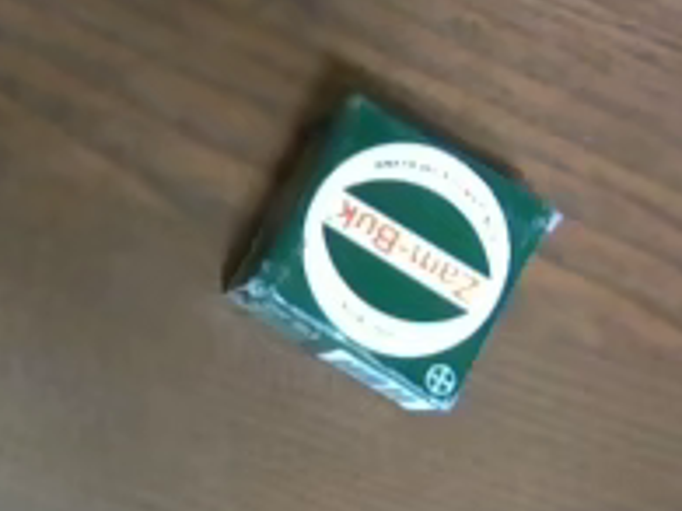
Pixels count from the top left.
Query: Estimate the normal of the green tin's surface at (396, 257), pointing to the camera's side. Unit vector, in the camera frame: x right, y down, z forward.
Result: x=0.38, y=-0.10, z=-0.92
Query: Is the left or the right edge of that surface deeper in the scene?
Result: Right.
